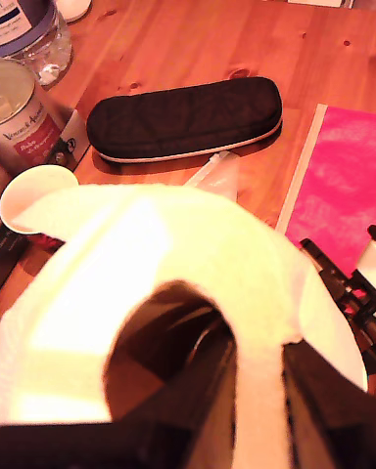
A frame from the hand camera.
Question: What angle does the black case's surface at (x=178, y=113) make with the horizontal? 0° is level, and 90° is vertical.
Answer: 4°

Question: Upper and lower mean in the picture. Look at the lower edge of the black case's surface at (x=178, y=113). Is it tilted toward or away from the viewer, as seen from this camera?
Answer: Toward the viewer

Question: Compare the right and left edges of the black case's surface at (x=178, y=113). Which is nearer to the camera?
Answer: The right edge

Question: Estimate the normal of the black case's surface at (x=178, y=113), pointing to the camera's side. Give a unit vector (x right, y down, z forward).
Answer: [-0.19, -0.40, -0.90]

